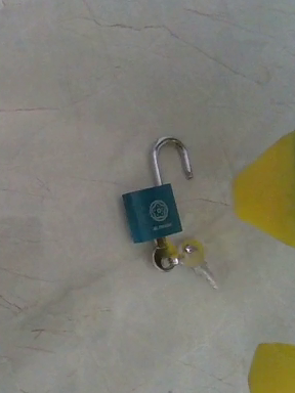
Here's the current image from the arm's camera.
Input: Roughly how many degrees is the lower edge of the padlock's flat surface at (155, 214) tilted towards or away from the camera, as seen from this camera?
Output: Towards the camera by 7°.
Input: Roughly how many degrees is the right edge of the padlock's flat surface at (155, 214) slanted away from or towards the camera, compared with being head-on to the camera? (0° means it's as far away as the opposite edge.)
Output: Away from the camera by 18°.
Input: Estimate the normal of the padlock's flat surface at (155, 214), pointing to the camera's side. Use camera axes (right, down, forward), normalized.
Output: [0.30, -0.15, -0.94]
